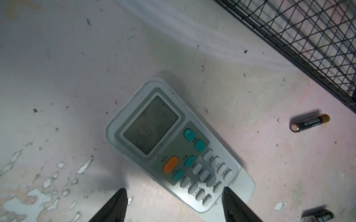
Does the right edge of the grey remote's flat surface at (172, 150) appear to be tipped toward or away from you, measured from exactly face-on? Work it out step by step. Normal (right, down, forward): (0.30, 0.06, -0.95)
Result: away
